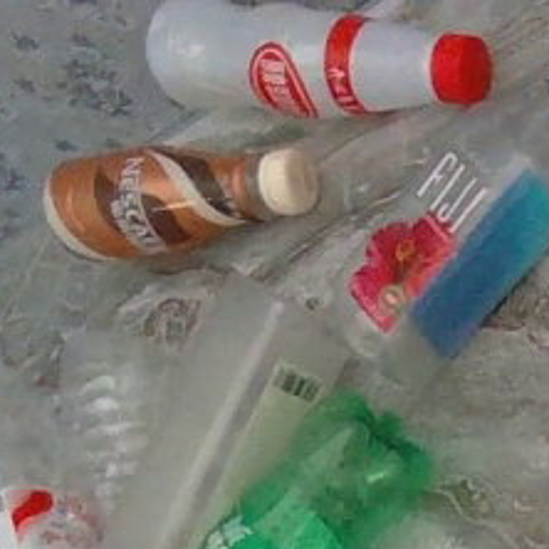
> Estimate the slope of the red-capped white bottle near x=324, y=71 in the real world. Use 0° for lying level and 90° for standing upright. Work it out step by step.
Ends: left x=148, y=69; right x=490, y=72
Axis, right to left (right, down, forward): x=-0.77, y=-0.06, z=0.63
Up: x=-0.69, y=-0.38, z=-0.61
Result: 10°
